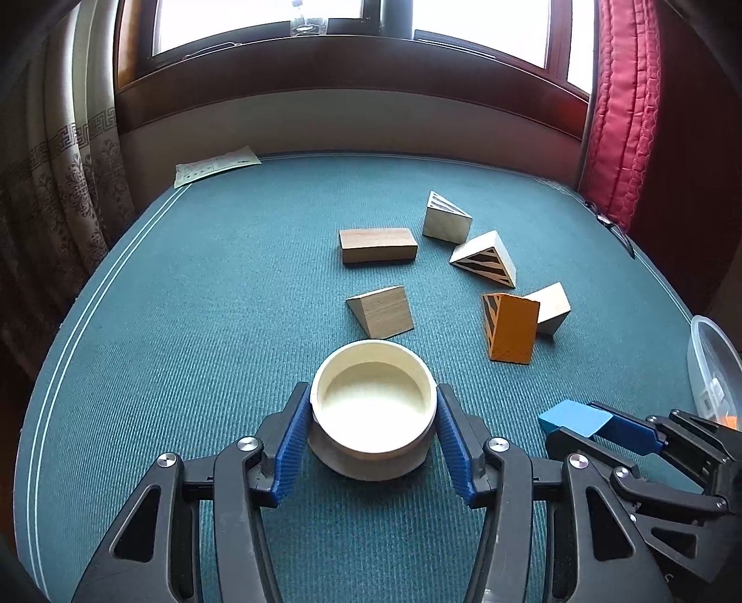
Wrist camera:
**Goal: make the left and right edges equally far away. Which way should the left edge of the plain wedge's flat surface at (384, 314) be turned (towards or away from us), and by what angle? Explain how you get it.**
Normal (right, down, forward): [0.36, -0.06, -0.93]
Result: turn it 24° away from us

